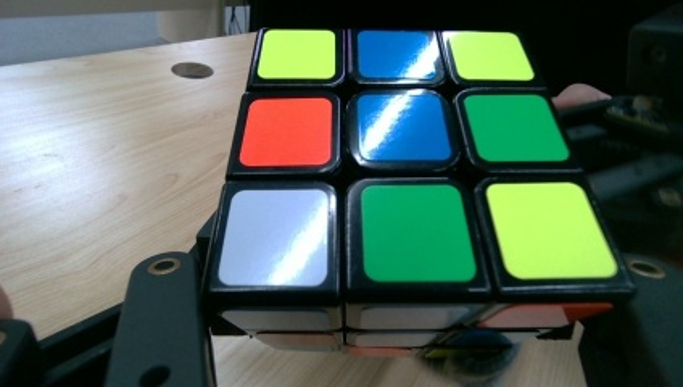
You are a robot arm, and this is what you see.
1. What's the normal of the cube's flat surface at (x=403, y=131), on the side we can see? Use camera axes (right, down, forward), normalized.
(-0.06, -0.46, -0.89)
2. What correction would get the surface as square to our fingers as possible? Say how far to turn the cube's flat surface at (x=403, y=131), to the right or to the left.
turn it 5 deg right
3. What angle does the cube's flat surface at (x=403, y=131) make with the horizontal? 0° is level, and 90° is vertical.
27 deg
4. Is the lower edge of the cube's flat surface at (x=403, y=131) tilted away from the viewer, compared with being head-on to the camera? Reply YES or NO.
NO
